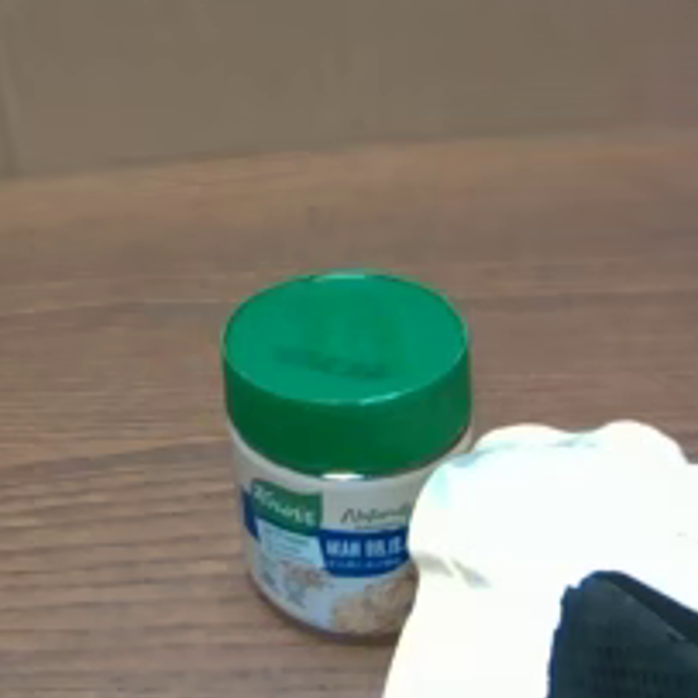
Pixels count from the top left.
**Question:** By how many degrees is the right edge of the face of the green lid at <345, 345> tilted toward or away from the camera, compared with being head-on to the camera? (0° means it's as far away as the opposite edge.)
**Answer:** toward the camera by 2 degrees

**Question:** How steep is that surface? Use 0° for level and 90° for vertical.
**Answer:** 4 degrees

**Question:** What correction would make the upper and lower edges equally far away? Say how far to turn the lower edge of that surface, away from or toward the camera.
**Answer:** turn it away from the camera by 53 degrees

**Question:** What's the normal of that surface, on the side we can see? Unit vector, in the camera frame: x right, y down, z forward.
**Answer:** x=-0.01, y=-0.79, z=-0.61

